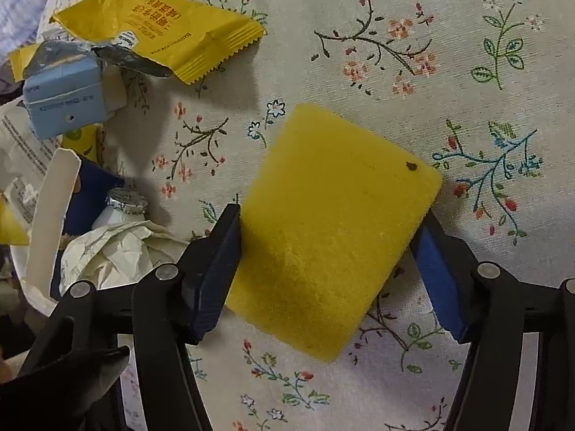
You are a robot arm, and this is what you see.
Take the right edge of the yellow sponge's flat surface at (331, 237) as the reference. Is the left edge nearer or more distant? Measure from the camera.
more distant
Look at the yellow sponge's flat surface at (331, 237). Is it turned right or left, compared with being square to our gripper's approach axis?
left
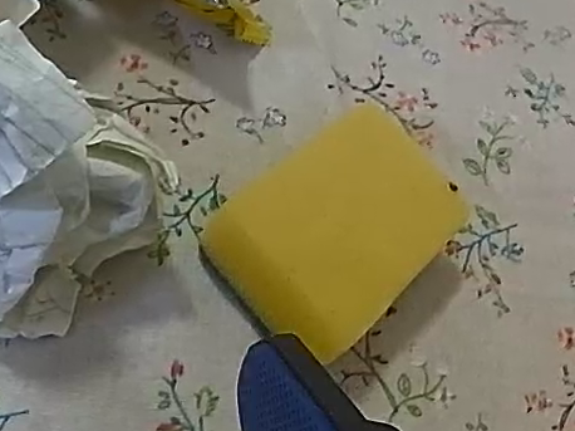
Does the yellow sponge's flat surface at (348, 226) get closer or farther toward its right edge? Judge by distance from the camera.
farther
